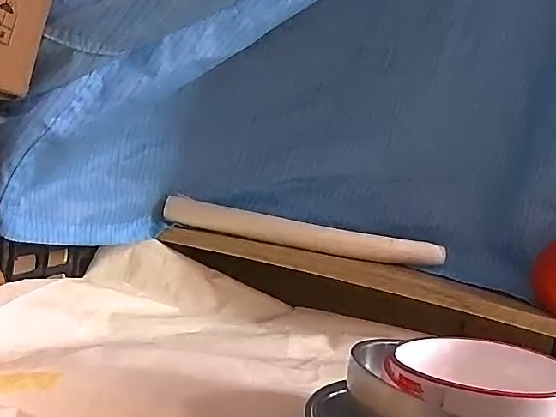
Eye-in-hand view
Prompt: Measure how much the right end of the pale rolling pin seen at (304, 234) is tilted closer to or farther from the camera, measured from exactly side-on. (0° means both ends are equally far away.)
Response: 5° farther

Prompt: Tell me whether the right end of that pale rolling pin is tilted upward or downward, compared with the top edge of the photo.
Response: Down

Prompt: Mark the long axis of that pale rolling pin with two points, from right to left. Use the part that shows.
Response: (444, 264) and (163, 210)

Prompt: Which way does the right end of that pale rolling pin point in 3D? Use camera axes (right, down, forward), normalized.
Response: x=0.98, y=0.19, z=0.04

